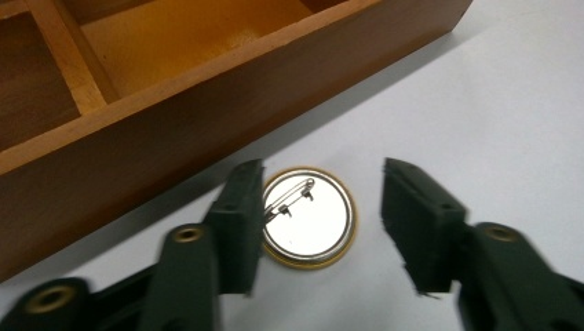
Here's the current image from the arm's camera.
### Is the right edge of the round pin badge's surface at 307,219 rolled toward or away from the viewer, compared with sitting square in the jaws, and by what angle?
away from the viewer by 4 deg

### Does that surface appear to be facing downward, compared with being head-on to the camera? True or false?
false

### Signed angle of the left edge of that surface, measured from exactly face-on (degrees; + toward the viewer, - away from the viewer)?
7

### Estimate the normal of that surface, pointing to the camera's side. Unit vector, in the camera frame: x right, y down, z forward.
(0.07, -0.40, -0.91)

